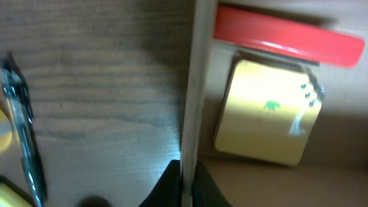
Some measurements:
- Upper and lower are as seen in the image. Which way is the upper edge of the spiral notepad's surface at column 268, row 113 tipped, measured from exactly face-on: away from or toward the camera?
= toward
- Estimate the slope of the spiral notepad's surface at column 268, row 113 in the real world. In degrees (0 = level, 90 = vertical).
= 2 degrees
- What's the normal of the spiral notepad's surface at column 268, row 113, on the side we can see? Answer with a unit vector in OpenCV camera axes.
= x=0.02, y=0.25, z=-0.97
